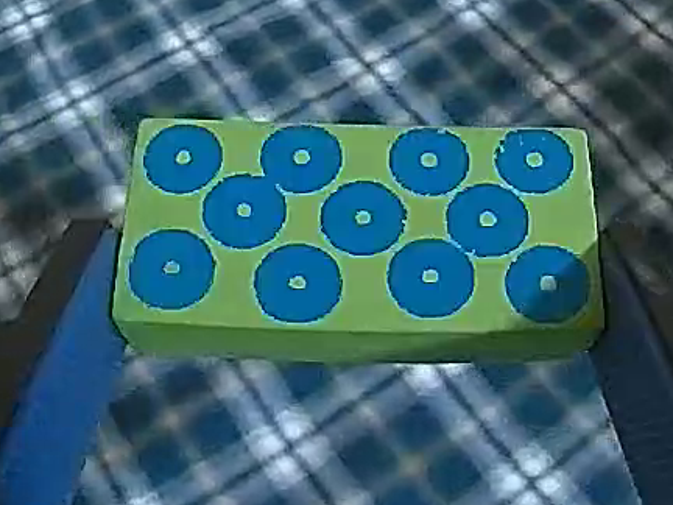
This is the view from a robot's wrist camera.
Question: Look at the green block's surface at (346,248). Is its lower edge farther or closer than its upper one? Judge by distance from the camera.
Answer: closer

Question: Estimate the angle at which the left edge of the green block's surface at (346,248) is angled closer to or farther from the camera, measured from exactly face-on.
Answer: 0 degrees

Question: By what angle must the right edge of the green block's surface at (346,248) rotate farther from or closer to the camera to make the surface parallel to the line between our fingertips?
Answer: 0 degrees

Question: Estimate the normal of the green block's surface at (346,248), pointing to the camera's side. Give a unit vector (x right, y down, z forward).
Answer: x=-0.01, y=-0.38, z=-0.92

